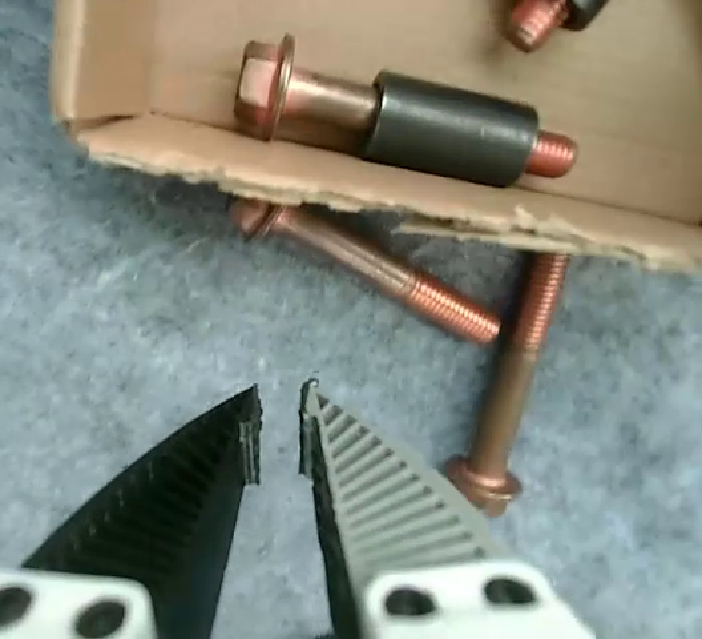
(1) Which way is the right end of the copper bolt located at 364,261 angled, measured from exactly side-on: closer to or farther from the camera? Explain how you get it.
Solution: Ends: right 497,333; left 238,192
Axis, left to right (right, down, forward): [0.81, 0.41, 0.41]
Result: Farther
